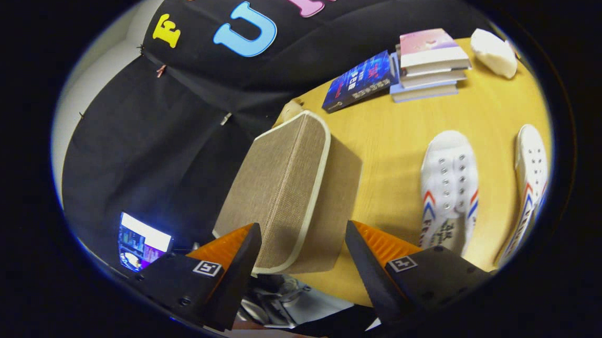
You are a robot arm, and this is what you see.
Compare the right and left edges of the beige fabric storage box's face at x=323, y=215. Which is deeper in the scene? The right edge
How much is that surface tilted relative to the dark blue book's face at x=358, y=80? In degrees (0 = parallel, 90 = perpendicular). 79°
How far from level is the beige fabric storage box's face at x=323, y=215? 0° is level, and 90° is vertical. 88°
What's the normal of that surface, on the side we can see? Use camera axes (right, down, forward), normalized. x=0.70, y=-0.05, z=-0.71
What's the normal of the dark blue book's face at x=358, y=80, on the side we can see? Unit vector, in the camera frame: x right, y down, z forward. x=-0.78, y=-0.43, z=-0.46
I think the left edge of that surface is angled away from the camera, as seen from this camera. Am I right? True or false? True
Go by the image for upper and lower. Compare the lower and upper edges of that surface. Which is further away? The upper edge
